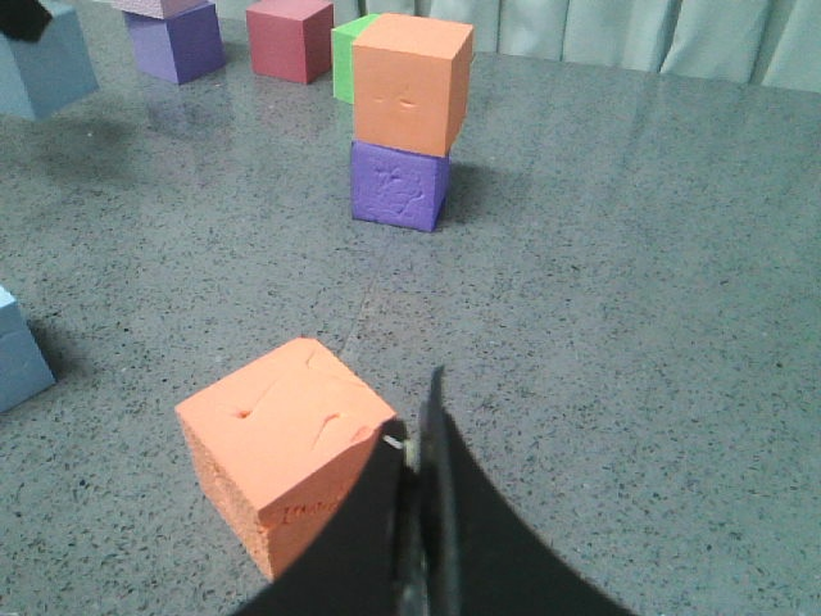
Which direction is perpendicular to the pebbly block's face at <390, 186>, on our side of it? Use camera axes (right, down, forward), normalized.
[-0.25, 0.64, -0.72]
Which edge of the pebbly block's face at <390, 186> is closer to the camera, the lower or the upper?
upper
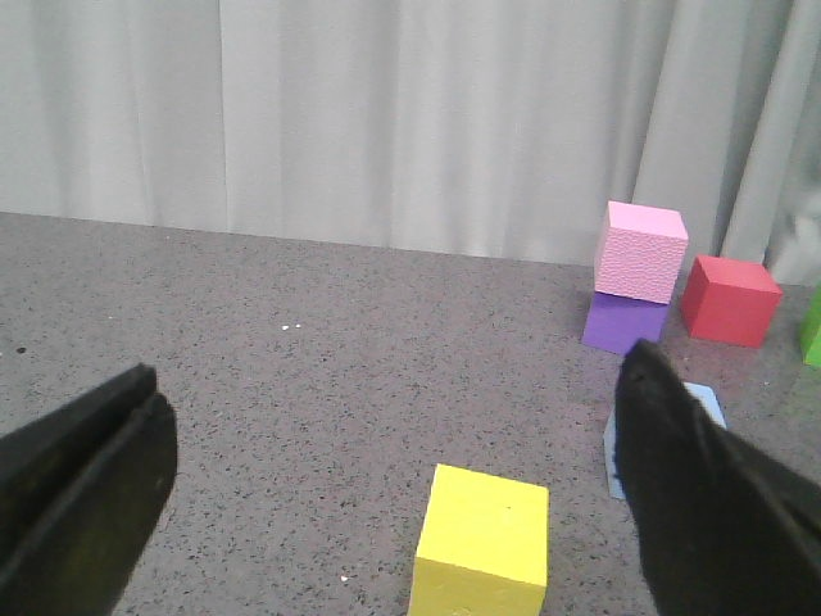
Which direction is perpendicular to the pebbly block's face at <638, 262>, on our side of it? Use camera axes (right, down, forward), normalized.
[-0.30, 0.48, -0.82]
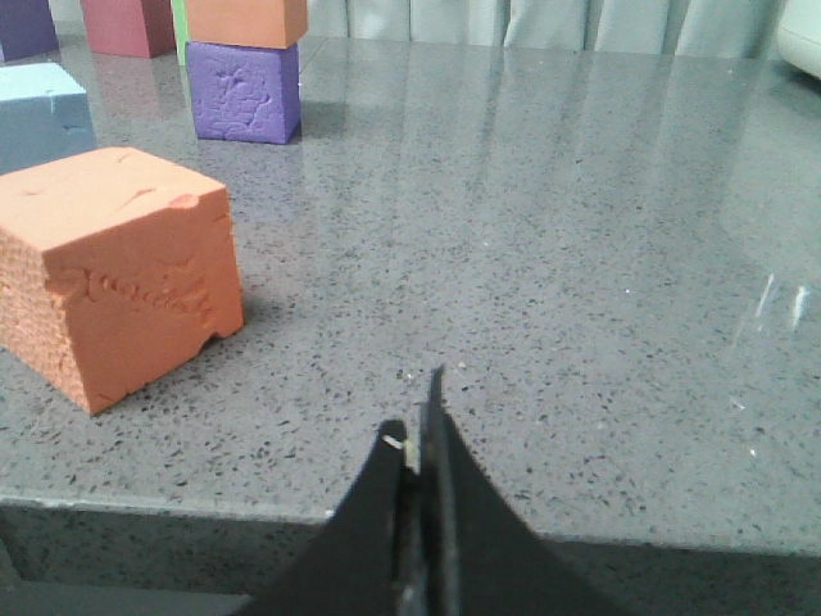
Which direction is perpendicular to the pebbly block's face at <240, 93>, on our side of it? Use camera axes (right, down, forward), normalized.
[-0.06, 0.56, -0.83]
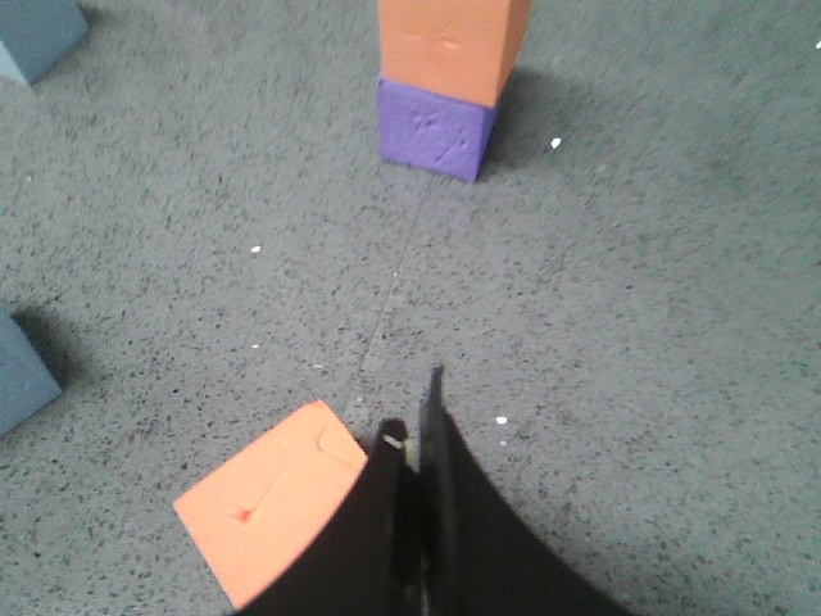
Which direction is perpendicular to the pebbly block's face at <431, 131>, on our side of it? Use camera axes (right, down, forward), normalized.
[-0.31, 0.84, -0.46]
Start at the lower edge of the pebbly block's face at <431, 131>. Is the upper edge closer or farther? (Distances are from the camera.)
closer
